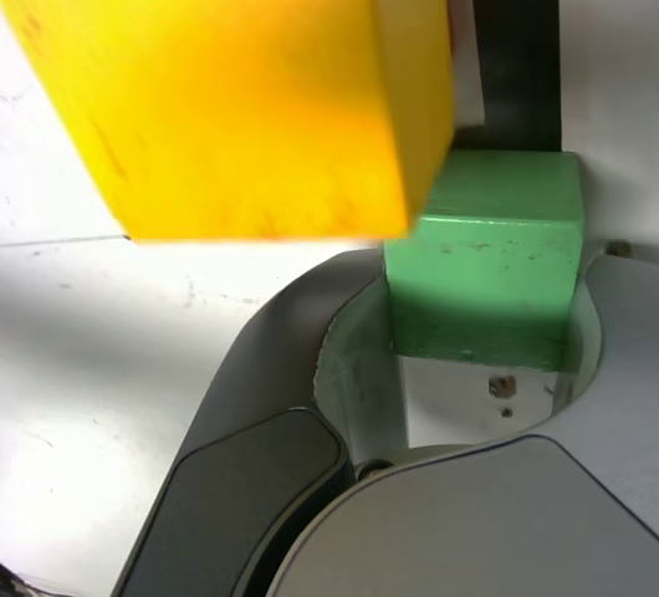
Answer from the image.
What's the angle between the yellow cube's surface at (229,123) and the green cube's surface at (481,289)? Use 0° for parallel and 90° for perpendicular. 4°
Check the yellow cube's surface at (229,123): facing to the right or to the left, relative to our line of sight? To the left
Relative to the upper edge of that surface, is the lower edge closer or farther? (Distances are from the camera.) Farther
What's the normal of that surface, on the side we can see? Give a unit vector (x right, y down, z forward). (-0.29, 0.58, -0.76)
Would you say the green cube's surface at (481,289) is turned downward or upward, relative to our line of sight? Downward
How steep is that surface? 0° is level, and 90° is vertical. 4°
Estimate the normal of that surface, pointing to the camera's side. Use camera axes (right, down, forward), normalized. (-0.33, 0.54, -0.77)
